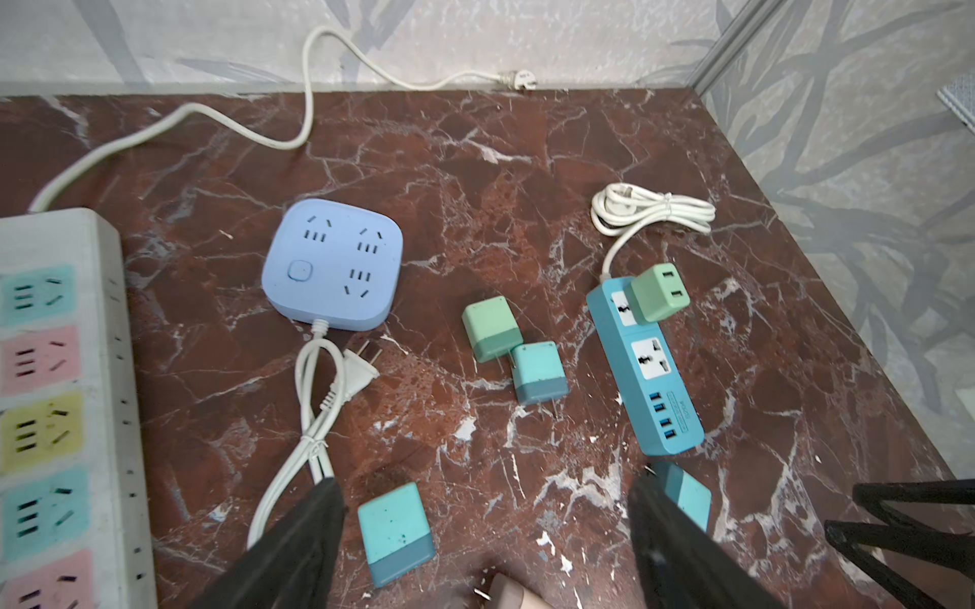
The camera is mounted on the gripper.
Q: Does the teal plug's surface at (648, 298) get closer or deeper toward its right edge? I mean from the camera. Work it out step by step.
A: Normal (right, down, forward): x=-0.92, y=0.16, z=-0.36
Result: closer
